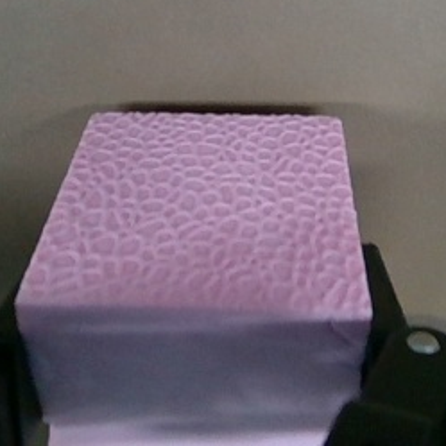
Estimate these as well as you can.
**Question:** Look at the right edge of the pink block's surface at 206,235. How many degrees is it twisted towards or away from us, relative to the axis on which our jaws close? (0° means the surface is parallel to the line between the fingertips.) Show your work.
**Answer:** Normal (right, down, forward): [0.01, -0.71, -0.70]
Line between the fingertips: [1.00, -0.01, -0.04]
Result: away by 3°

